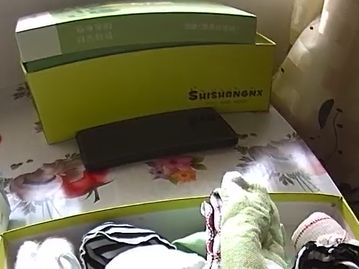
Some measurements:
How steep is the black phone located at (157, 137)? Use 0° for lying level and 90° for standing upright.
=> 1 degree
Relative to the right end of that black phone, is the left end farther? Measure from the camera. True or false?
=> false
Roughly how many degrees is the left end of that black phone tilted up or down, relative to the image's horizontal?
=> 10 degrees down
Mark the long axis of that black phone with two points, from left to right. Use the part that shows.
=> (79, 153) and (236, 126)
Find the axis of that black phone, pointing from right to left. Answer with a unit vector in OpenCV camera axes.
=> (-0.95, 0.18, -0.25)
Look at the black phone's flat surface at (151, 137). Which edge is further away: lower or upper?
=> upper
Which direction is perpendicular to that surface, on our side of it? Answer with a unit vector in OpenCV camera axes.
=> (-0.01, -0.83, -0.55)
